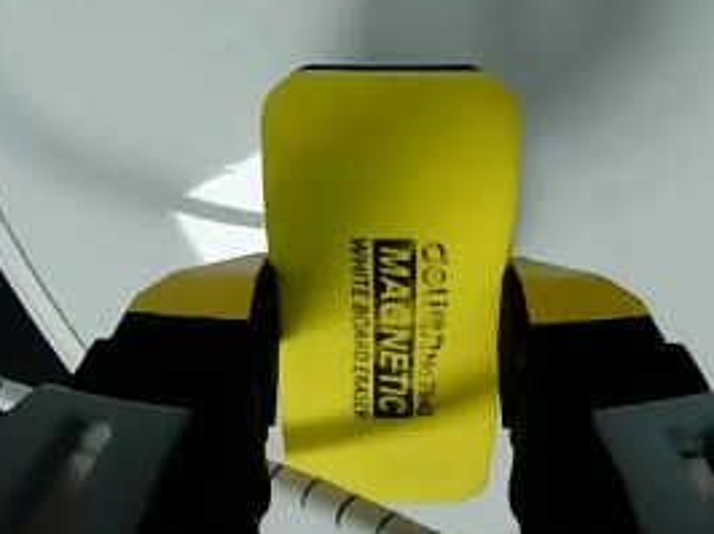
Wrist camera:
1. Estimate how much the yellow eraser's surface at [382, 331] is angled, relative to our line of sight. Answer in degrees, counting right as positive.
-2
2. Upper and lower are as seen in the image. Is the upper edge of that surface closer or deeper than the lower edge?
Closer
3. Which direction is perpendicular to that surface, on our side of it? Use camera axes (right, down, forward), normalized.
(-0.07, 0.41, -0.91)
